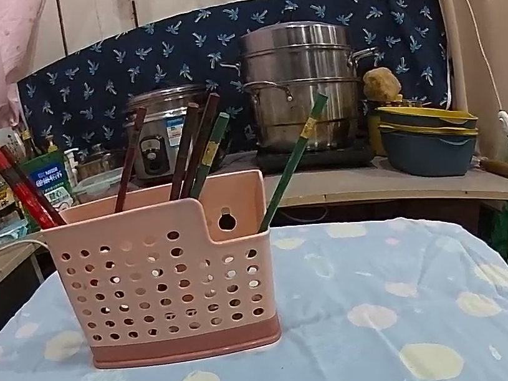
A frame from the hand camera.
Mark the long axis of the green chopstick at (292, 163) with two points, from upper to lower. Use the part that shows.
(324, 94) and (261, 233)

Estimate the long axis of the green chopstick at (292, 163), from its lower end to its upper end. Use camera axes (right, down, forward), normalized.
[0.37, -0.92, -0.15]

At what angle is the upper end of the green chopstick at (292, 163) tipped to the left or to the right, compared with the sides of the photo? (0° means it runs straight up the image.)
24 degrees to the right

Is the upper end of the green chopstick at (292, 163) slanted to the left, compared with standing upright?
No

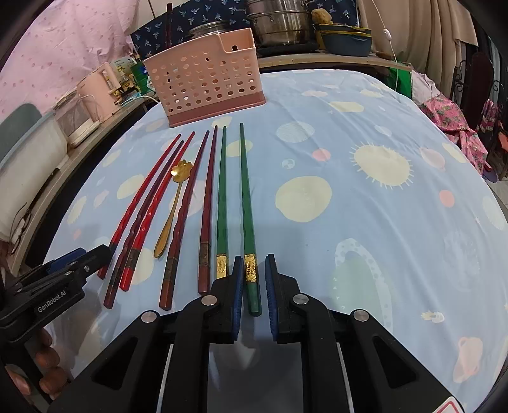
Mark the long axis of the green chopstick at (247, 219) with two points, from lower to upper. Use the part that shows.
(255, 316) and (241, 122)

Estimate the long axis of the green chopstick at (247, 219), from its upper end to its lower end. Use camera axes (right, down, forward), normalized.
[0.07, 0.75, -0.66]

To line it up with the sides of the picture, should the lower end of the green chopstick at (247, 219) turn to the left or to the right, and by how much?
Turn it 4 degrees to the left

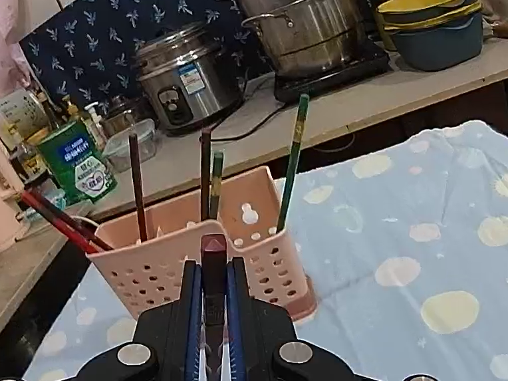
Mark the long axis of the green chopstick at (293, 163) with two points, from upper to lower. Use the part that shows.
(305, 93) and (279, 233)

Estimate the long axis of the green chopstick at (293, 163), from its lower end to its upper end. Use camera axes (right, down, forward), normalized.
[0.15, -0.91, -0.39]

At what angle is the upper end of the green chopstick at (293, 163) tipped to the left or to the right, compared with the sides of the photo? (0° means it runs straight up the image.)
11 degrees to the right

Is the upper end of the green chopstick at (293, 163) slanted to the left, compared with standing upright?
No

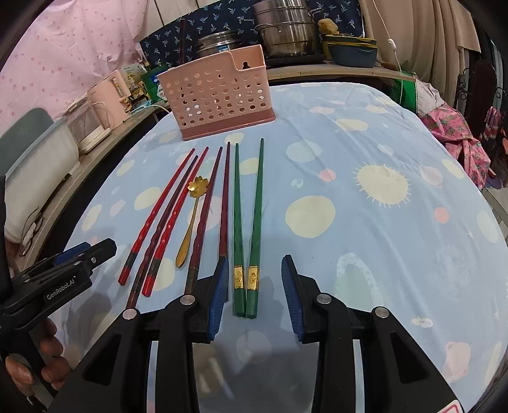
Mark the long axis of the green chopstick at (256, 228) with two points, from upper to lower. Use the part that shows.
(262, 138) and (250, 318)

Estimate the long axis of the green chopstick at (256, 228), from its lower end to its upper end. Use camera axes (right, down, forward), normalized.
[0.06, -0.72, 0.69]

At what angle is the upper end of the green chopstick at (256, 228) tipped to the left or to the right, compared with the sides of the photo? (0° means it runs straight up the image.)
4 degrees to the right

